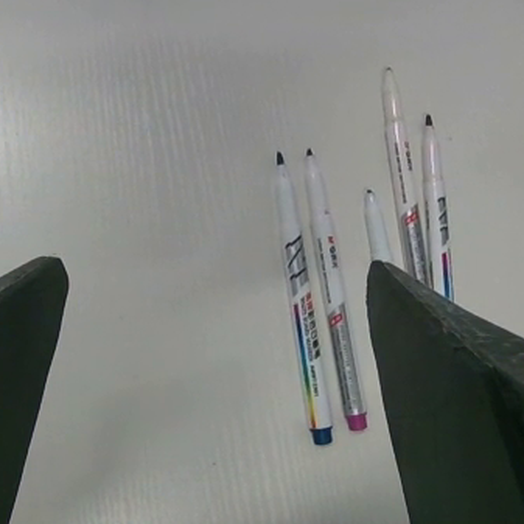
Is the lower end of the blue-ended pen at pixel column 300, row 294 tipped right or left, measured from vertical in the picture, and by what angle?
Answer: 9 deg right
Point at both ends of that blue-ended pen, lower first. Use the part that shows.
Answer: column 323, row 445 and column 278, row 152
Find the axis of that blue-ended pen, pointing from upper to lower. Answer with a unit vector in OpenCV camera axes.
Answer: (0.14, 0.99, -0.02)
